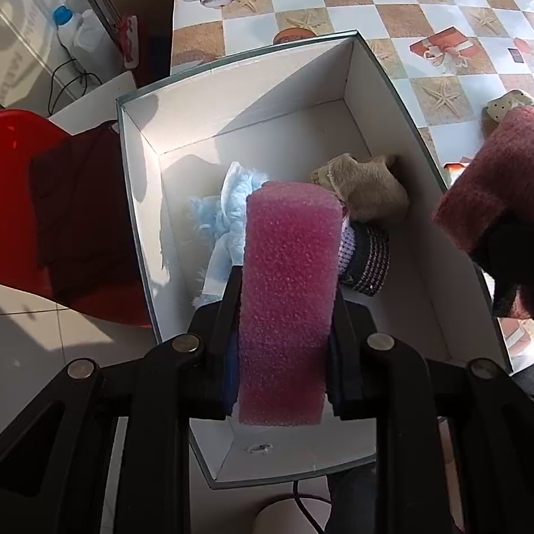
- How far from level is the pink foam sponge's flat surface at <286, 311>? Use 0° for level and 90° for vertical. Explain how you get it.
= Normal (right, down, forward): x=-0.04, y=0.30, z=-0.95
Up: x=-0.07, y=-0.10, z=-0.99
Result: 23 degrees.
